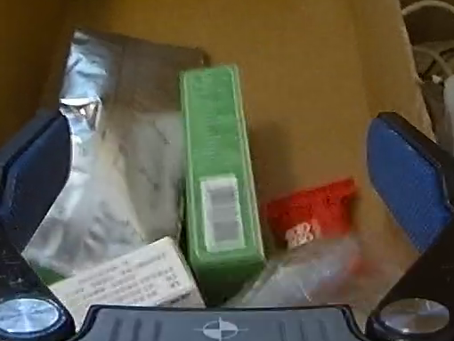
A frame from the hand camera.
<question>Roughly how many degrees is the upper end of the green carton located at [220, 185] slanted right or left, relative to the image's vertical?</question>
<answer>5 degrees left.</answer>
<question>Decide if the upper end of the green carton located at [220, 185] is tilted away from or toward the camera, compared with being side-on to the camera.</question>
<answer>Away.</answer>
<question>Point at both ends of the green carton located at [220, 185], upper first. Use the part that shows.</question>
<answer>[210, 66] and [230, 302]</answer>
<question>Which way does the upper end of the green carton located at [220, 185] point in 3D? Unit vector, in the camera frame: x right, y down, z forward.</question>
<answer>(-0.07, -0.81, 0.58)</answer>
